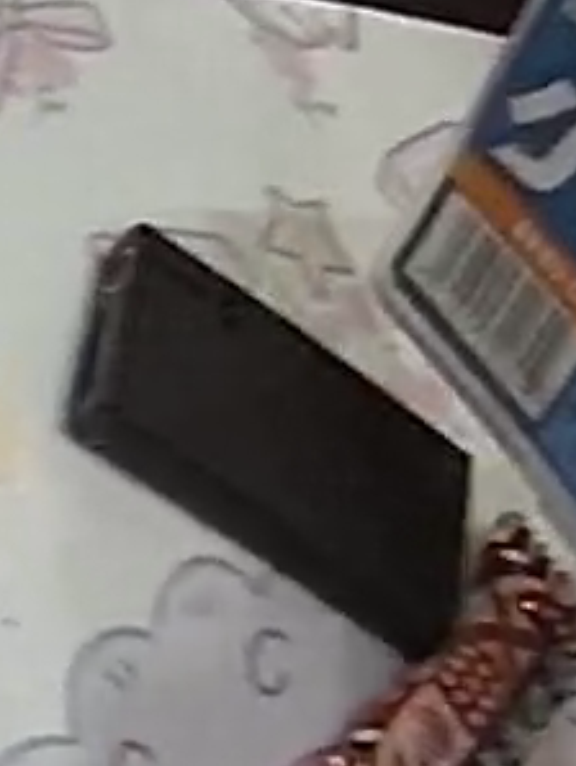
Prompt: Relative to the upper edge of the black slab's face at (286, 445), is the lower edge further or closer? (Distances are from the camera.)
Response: Closer.

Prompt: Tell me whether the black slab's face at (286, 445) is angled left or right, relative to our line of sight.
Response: Right.

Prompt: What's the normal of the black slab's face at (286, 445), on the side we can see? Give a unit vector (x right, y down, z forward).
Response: x=0.63, y=-0.36, z=-0.68

